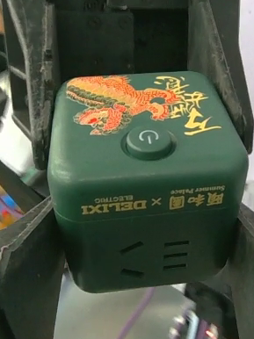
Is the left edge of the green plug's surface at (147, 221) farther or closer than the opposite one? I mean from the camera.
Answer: Closer.
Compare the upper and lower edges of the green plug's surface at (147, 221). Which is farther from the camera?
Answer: The lower edge.
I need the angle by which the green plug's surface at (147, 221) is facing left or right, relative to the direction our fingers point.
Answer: 8° right.
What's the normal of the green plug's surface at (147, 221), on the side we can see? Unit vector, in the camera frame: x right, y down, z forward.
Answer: x=0.08, y=0.63, z=-0.77
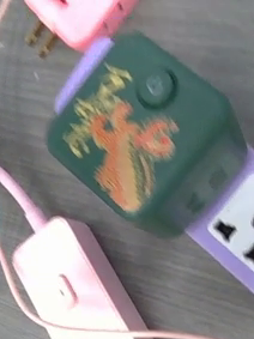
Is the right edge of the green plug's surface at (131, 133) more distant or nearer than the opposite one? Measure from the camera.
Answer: Nearer.
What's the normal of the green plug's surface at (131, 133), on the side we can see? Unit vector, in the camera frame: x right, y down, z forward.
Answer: x=-0.33, y=-0.25, z=-0.91
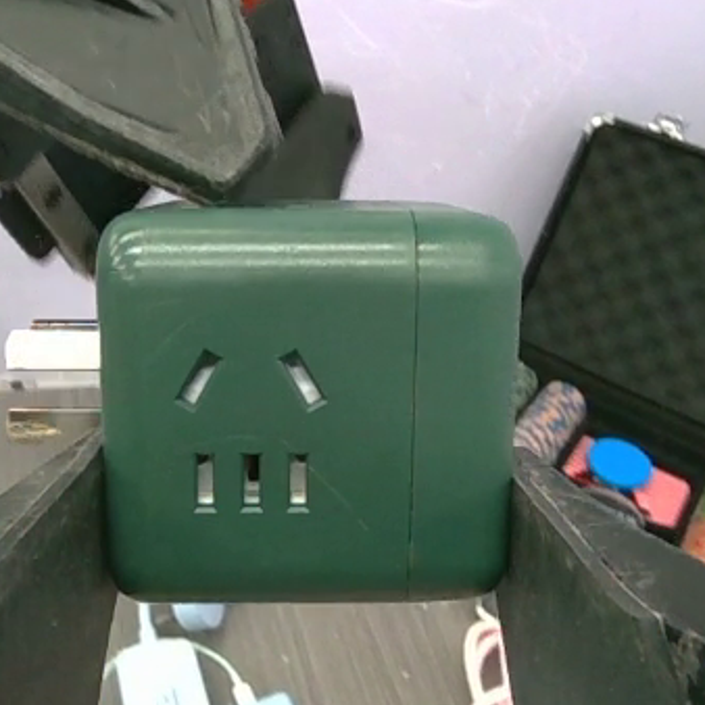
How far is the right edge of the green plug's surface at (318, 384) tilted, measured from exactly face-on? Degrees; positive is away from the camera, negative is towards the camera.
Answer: 1
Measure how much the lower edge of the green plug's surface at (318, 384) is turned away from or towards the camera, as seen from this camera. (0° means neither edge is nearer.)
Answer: 12° away from the camera.
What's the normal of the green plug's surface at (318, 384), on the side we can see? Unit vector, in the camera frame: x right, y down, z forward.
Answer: x=0.06, y=0.17, z=-0.98
